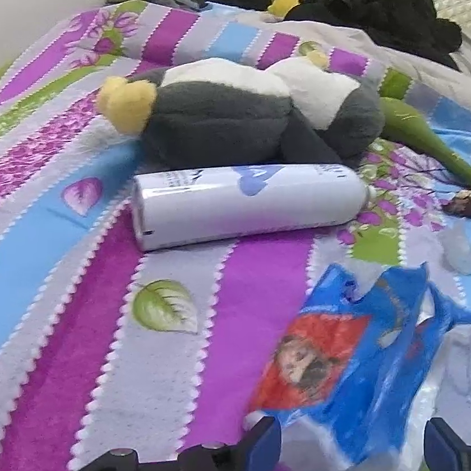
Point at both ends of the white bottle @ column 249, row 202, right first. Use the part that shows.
column 368, row 195 and column 132, row 217
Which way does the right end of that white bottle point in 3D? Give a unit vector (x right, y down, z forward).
x=0.91, y=-0.12, z=0.40
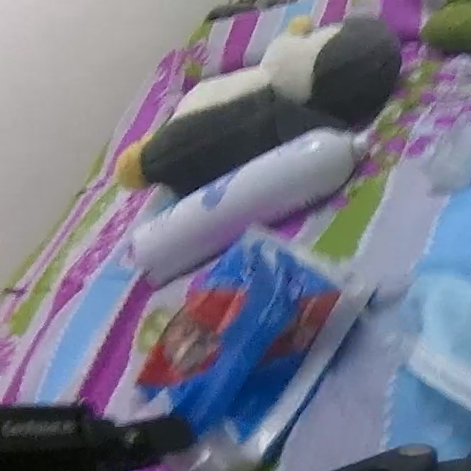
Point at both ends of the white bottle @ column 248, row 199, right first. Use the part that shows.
column 366, row 137 and column 137, row 270
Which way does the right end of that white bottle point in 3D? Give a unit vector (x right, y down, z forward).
x=0.87, y=-0.47, z=-0.14
